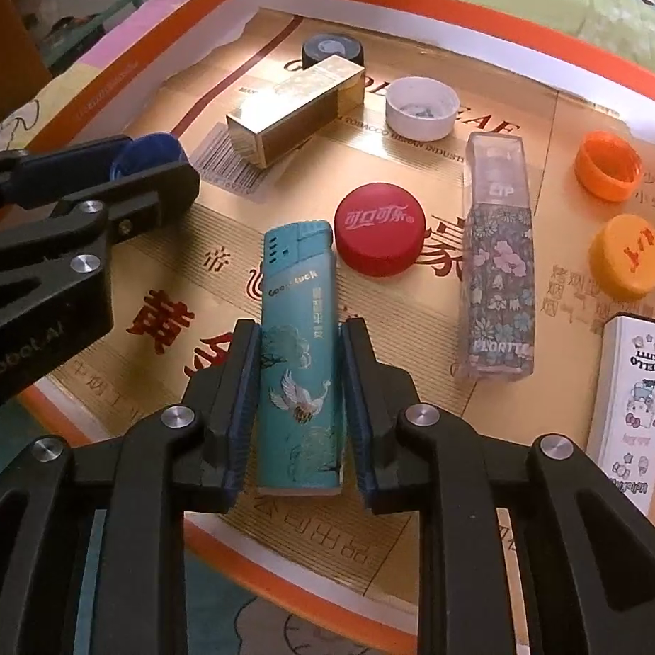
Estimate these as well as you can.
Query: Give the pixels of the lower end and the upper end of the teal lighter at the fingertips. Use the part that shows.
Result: <300, 494> and <298, 220>
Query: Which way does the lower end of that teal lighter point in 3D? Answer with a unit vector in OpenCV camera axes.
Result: (0.03, 0.96, -0.28)
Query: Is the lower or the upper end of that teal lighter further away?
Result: Upper
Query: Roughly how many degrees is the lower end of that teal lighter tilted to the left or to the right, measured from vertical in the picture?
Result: 0°
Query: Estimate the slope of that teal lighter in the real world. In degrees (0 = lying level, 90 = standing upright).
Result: 5°
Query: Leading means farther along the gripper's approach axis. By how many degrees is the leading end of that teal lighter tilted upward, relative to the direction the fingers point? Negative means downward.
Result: 45
